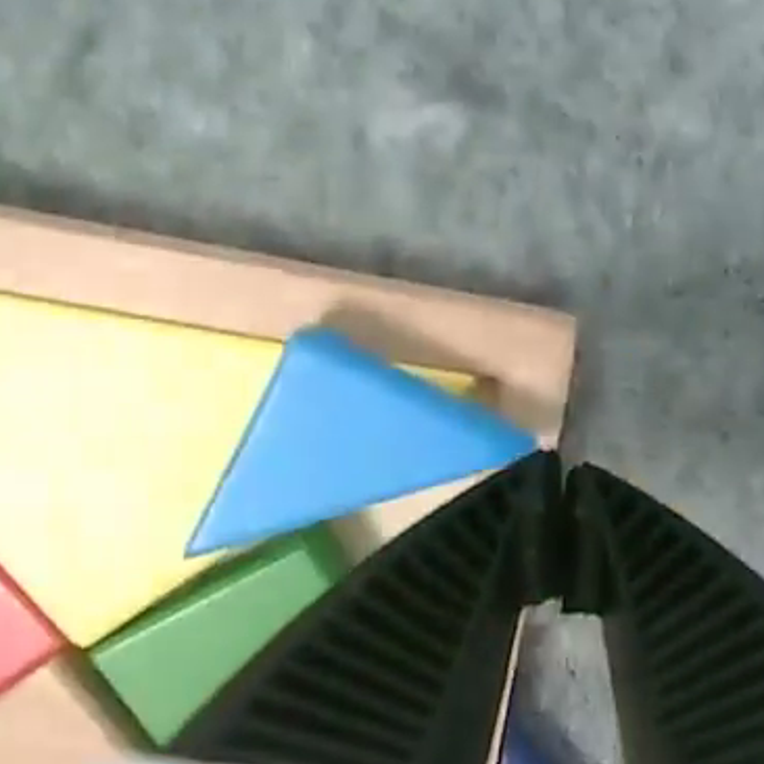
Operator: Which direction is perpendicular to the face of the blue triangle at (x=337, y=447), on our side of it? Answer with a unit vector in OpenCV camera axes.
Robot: x=-0.18, y=0.27, z=-0.95
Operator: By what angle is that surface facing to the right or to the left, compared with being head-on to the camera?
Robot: 13° to the left.
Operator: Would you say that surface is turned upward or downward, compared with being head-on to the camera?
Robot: Downward.
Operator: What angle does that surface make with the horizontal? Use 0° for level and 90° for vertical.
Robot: 1°.
